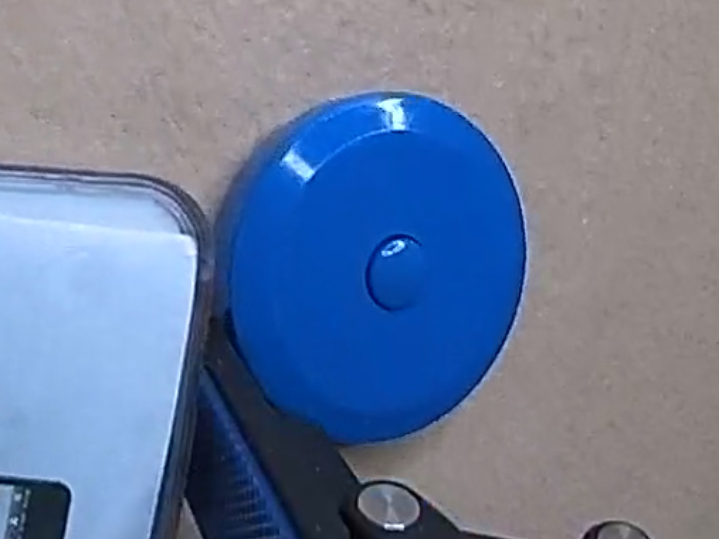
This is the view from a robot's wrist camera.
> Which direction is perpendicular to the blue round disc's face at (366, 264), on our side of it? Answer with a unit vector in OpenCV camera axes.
x=0.45, y=0.13, z=-0.88
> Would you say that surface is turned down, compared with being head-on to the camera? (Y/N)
Y
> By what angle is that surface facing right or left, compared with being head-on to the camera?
right by 27°
